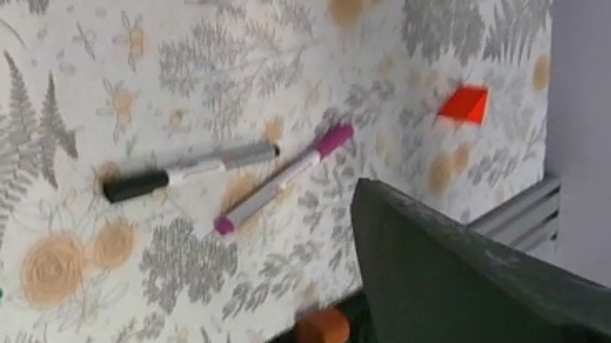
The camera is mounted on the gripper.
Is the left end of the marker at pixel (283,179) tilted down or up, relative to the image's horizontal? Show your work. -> Ends: left (217,232); right (351,126)
Result: Down.
